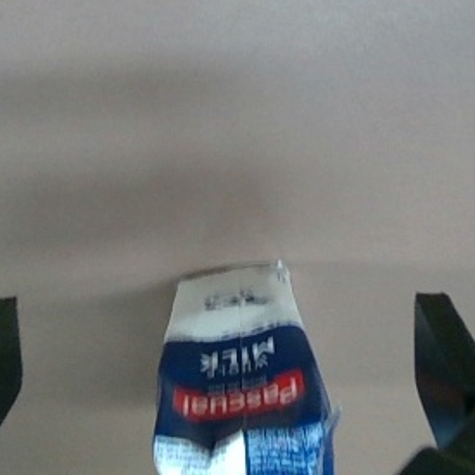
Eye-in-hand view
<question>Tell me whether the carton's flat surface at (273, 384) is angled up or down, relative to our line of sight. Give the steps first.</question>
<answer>Normal (right, down, forward): [-0.13, -0.94, -0.30]
Result: up</answer>
